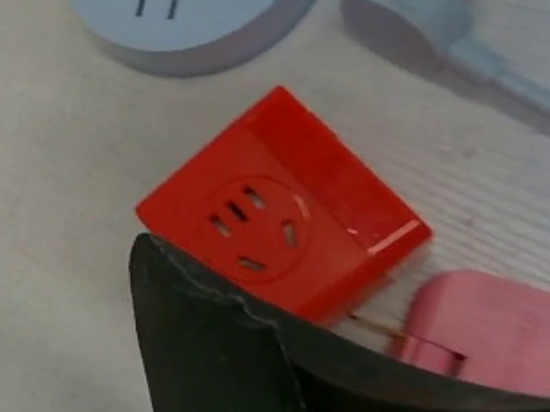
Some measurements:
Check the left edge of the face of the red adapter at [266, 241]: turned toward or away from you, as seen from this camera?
Away
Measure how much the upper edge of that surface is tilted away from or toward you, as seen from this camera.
6° away
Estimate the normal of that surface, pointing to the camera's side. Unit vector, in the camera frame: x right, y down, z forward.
(-0.15, -0.15, -0.98)
